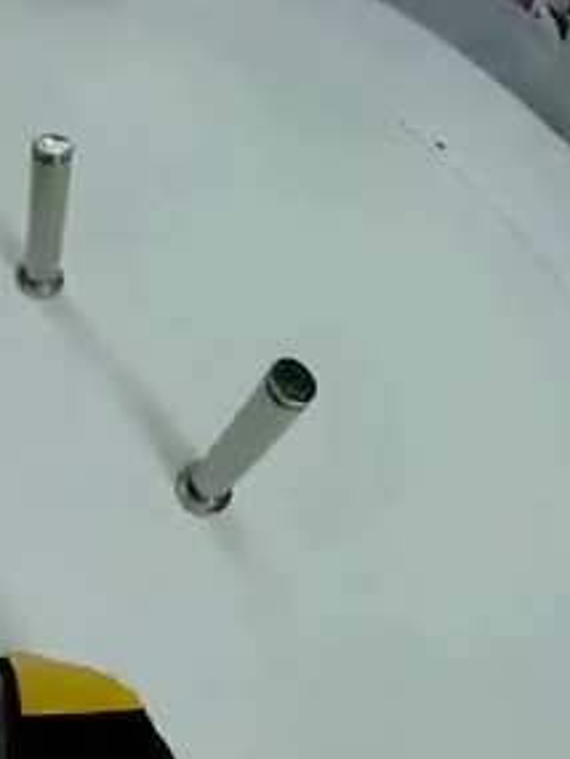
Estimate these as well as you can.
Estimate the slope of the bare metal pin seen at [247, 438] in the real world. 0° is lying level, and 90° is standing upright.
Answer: 87°
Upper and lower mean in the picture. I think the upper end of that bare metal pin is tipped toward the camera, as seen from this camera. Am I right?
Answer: Yes
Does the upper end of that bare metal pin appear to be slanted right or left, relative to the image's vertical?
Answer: Right
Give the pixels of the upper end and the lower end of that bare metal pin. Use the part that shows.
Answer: [304, 365] and [187, 509]
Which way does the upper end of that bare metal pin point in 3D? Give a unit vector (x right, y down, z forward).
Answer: (0.47, -0.59, -0.66)
